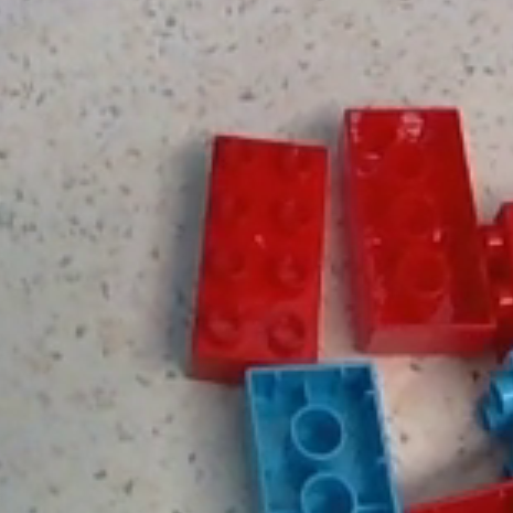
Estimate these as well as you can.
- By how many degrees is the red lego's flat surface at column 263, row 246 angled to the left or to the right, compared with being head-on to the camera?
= Right by 4°
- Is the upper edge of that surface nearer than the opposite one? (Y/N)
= N
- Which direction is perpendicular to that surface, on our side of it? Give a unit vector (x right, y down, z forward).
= (0.06, -0.42, -0.91)
